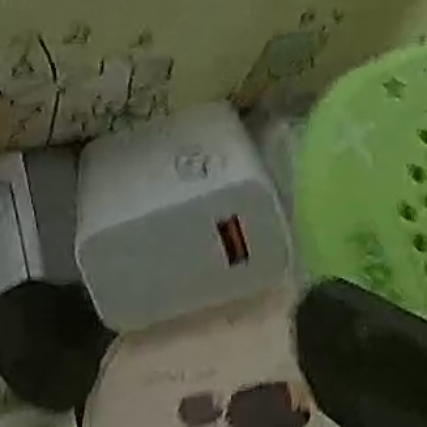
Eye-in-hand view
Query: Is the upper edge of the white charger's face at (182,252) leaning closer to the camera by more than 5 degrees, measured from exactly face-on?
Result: Yes.
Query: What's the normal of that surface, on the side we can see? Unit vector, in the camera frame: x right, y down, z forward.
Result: x=0.16, y=0.33, z=-0.93
